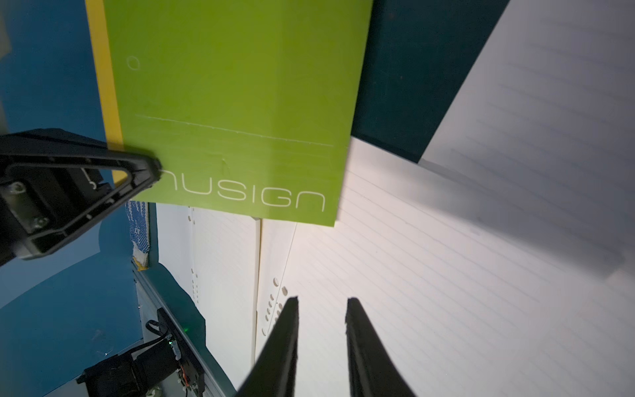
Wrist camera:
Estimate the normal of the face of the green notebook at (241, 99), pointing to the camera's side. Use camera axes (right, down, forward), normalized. x=0.04, y=0.37, z=-0.93
